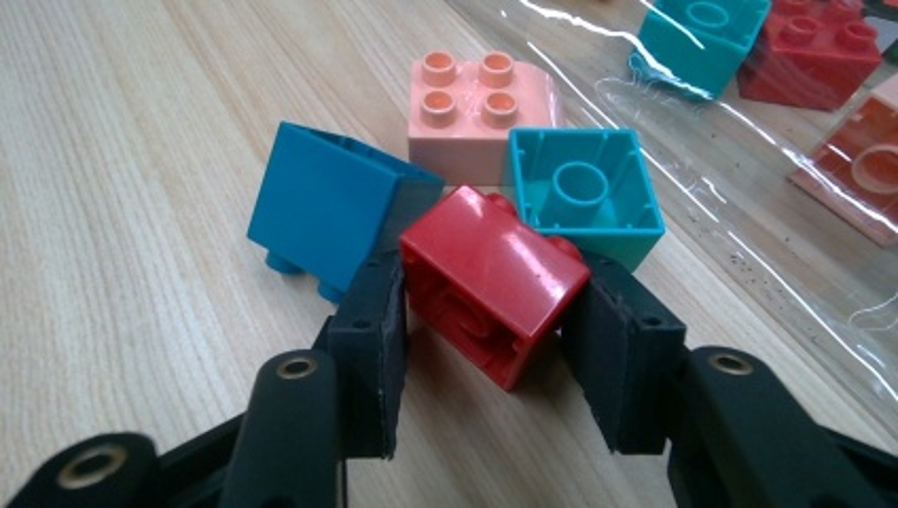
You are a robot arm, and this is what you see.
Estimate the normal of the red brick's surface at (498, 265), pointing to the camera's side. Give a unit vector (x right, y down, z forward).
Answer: x=0.01, y=-0.47, z=-0.88
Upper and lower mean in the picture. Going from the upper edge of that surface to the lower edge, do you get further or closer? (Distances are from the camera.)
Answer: closer
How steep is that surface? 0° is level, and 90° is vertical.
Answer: 3°
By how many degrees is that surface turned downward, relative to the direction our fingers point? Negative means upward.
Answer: -45
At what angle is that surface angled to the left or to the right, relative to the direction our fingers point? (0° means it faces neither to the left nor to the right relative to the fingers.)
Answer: 0°
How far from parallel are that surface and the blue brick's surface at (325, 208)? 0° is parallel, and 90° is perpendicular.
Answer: 38°
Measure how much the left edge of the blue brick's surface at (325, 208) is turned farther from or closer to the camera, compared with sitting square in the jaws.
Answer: farther by 18°
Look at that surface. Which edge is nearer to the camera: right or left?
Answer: right
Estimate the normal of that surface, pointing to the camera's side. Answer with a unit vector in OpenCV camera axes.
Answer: x=-0.30, y=0.11, z=-0.95
